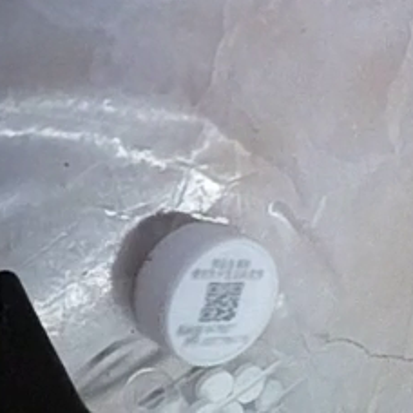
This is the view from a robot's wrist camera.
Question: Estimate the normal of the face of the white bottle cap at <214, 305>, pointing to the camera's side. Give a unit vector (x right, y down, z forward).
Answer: x=0.47, y=0.28, z=-0.84

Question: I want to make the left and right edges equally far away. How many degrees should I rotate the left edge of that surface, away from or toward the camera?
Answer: turn it away from the camera by 32°

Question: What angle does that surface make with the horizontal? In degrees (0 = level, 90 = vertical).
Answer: 7°

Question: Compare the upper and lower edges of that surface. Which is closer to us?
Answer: the upper edge

